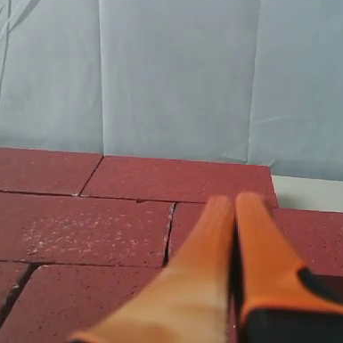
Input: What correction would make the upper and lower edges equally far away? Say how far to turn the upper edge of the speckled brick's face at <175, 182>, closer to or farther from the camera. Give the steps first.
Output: Normal (right, down, forward): x=0.04, y=-0.89, z=-0.45
Result: turn it closer to the camera by 62°
